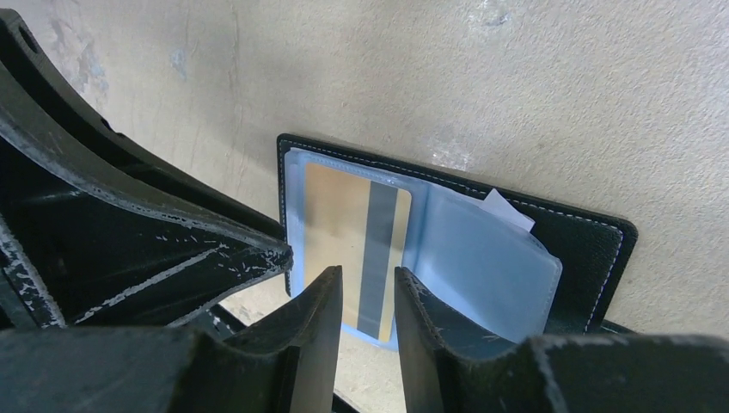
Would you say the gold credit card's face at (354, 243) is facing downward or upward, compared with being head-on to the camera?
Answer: downward
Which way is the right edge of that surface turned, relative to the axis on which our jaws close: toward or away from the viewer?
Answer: toward the viewer
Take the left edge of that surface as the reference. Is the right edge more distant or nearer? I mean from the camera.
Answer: nearer
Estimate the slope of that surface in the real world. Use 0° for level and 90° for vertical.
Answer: 1°
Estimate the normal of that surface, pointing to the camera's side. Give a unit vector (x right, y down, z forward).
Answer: [-0.54, 0.33, -0.77]
